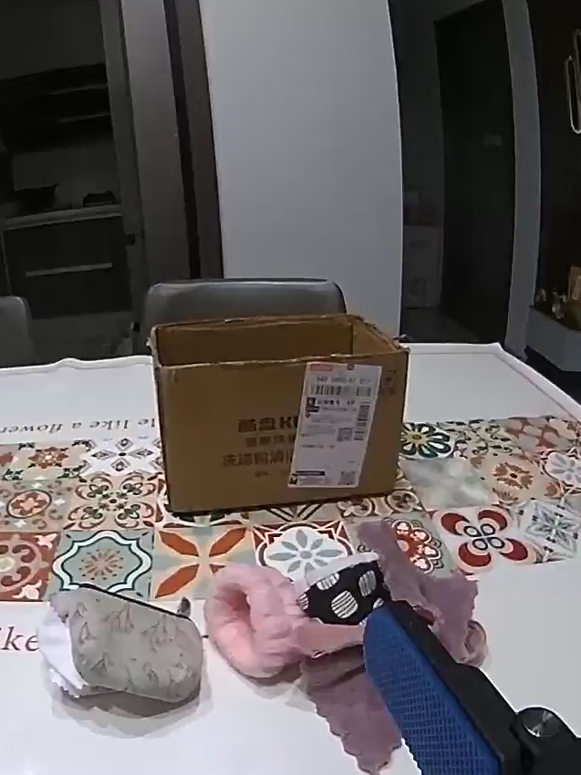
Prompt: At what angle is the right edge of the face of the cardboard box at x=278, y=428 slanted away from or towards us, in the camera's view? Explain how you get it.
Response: Normal (right, down, forward): [0.24, 0.37, -0.90]
Result: 14 deg away

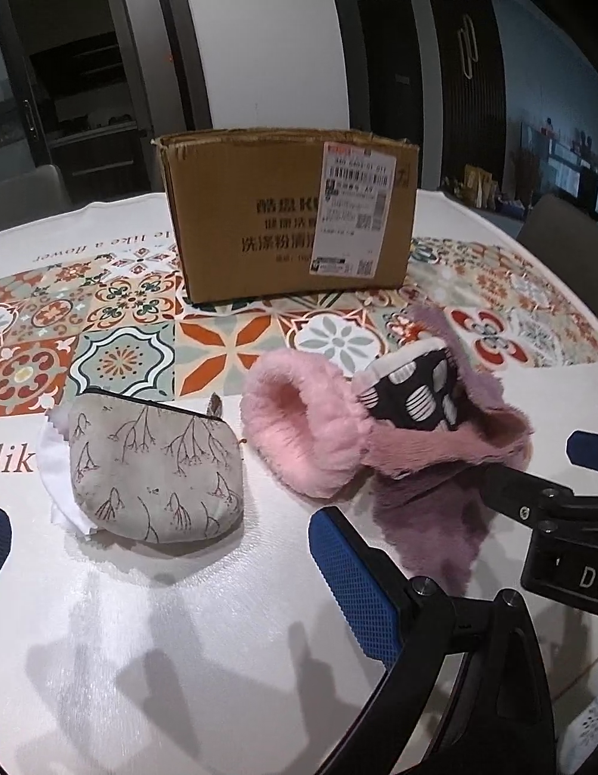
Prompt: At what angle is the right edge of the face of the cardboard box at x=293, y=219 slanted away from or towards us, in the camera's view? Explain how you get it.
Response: Normal (right, down, forward): [0.29, 0.69, -0.67]
Result: 20 deg away

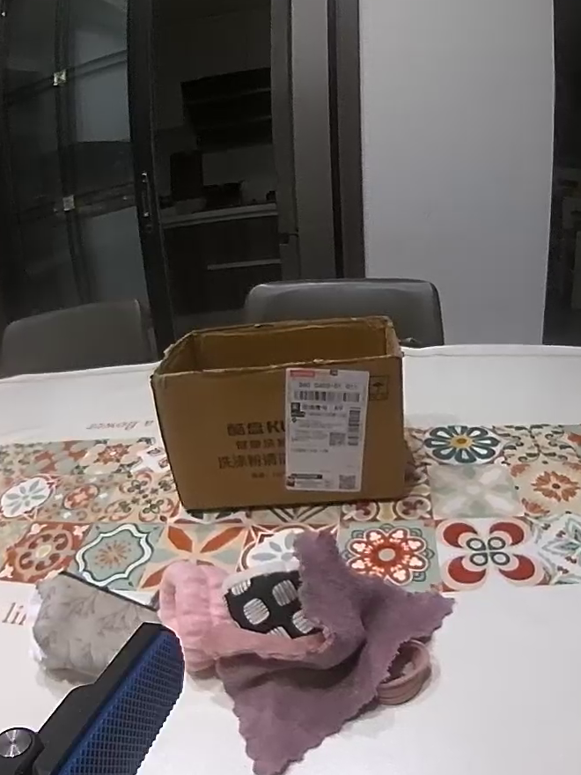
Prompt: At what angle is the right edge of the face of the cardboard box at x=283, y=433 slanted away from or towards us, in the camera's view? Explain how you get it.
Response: Normal (right, down, forward): [-0.09, 0.39, -0.92]
Result: 6 deg towards

